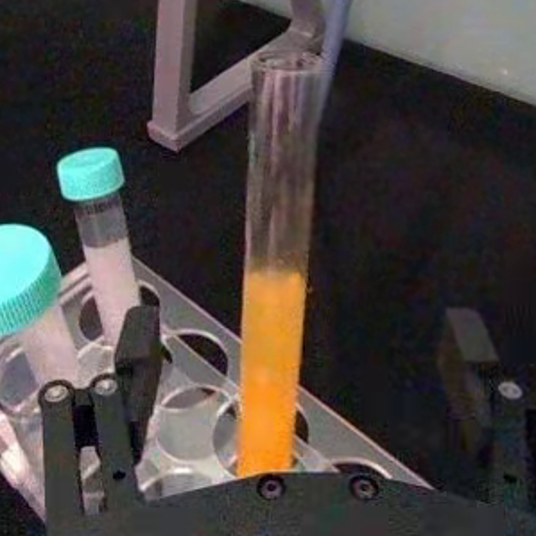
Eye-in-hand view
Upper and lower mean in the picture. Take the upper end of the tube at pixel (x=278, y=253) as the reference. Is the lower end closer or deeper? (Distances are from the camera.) deeper
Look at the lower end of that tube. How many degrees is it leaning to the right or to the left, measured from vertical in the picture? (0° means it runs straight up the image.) to the left by 4°
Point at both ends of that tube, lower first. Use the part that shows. (x=263, y=477) and (x=290, y=51)
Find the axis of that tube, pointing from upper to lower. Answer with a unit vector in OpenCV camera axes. x=-0.05, y=0.82, z=0.57
